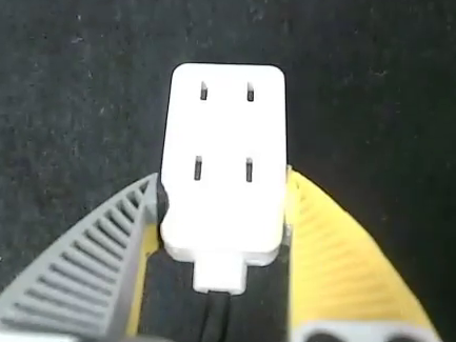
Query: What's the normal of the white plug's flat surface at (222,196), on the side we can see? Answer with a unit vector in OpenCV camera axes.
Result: [0.00, -0.52, -0.85]
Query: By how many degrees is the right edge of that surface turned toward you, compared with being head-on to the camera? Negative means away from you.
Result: 1
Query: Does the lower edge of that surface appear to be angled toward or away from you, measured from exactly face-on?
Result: Toward me
